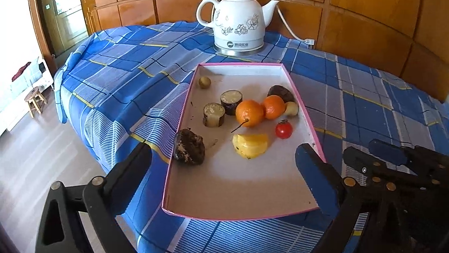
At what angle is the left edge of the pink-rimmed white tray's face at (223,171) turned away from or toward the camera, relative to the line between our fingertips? Away from the camera by 2 deg
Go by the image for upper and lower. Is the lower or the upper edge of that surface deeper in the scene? The upper edge
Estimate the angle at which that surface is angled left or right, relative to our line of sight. Left by 2 deg
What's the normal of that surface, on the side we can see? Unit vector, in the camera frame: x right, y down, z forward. x=-0.02, y=-0.65, z=-0.76
